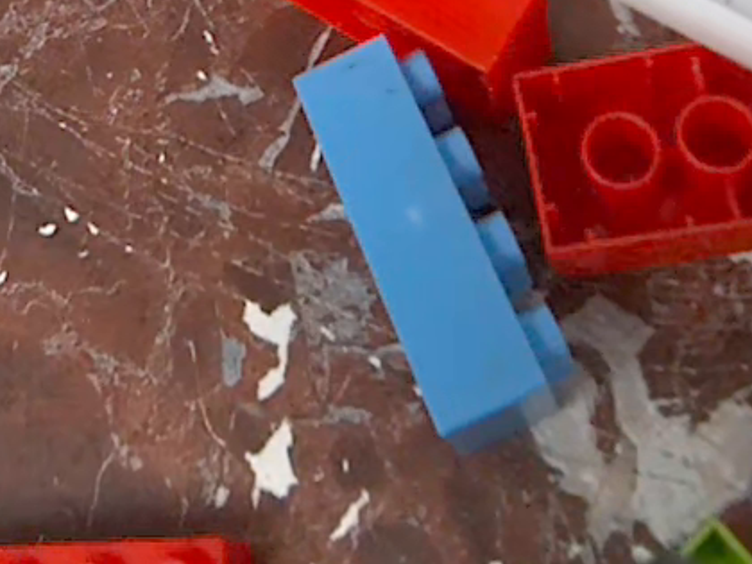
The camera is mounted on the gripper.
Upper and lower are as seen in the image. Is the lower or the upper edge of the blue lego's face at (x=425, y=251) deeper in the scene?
the upper edge

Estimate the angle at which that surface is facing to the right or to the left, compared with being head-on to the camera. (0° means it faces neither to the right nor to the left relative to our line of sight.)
10 deg to the left

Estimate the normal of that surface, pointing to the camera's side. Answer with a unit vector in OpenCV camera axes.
x=-0.21, y=-0.18, z=-0.96

